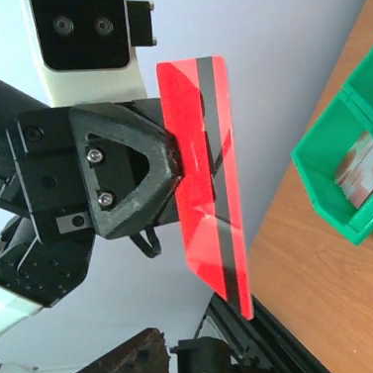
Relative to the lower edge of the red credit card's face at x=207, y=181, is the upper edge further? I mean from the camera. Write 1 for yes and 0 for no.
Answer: 0
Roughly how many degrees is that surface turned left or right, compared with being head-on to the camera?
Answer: Left by 66 deg.
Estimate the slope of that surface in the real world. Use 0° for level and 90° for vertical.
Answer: 36 deg.
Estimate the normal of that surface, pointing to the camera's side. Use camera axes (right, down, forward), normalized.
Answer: (-0.91, 0.23, -0.34)
